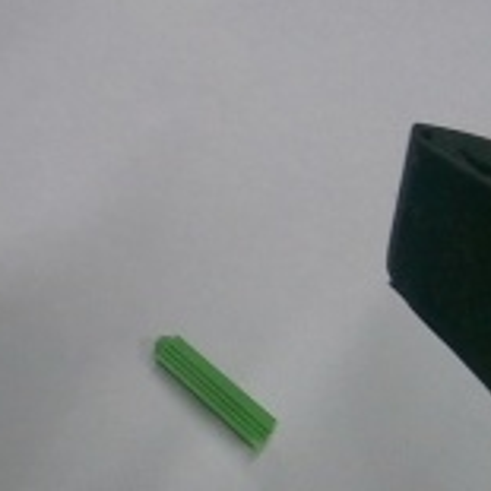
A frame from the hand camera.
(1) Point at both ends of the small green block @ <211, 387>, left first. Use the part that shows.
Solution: <159, 340> and <268, 438>
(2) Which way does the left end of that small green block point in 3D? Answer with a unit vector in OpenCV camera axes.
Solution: [-0.78, -0.62, 0.05]
